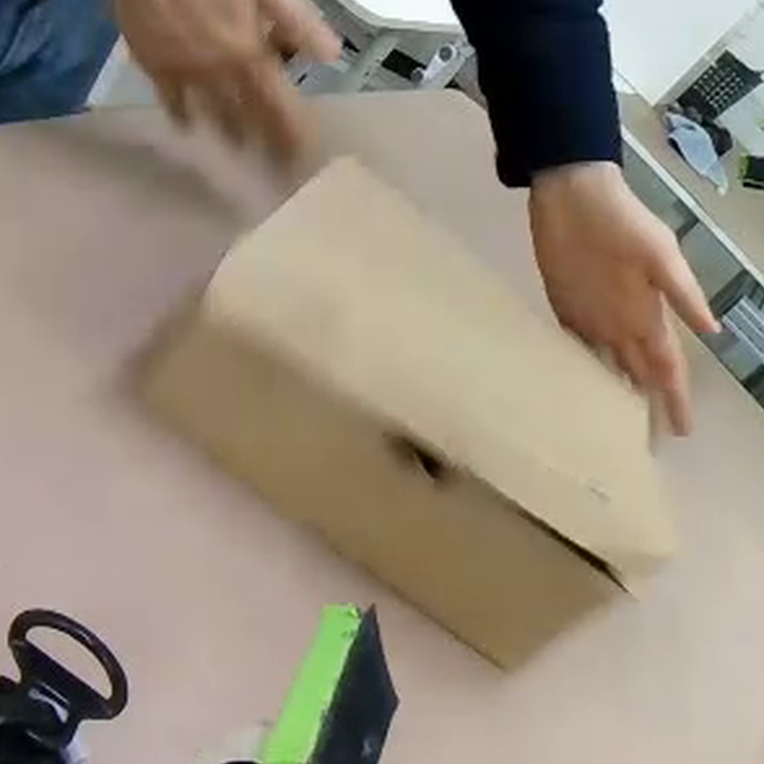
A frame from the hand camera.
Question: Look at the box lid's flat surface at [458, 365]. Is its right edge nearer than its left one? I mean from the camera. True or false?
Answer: false

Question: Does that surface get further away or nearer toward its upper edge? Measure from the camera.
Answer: further away

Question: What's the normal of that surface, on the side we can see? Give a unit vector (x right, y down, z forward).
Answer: (0.53, -0.66, -0.53)

